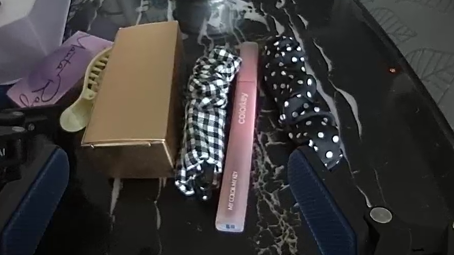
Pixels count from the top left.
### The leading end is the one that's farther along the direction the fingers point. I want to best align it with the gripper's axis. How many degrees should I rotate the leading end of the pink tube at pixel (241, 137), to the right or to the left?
turn it to the left by 14 degrees

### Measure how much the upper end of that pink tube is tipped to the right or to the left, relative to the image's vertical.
to the right by 6 degrees

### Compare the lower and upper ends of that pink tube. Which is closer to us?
the lower end

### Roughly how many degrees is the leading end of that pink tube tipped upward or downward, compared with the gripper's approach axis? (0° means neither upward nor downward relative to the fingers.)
upward by 30 degrees

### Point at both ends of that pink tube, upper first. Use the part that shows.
(249, 42) and (229, 232)

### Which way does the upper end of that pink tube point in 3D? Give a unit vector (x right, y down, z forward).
x=0.11, y=-0.82, z=0.55

